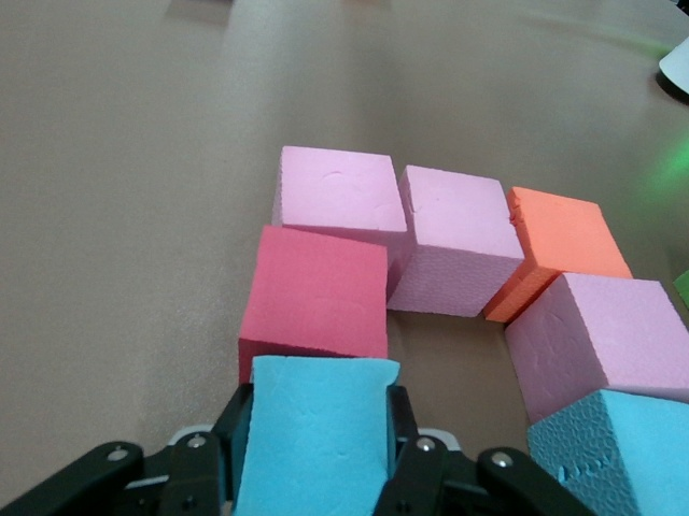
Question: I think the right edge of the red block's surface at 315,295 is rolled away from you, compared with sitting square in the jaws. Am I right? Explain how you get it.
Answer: Normal (right, down, forward): [0.20, -0.60, -0.77]
Line between the fingertips: [1.00, -0.02, -0.01]
Result: Yes.

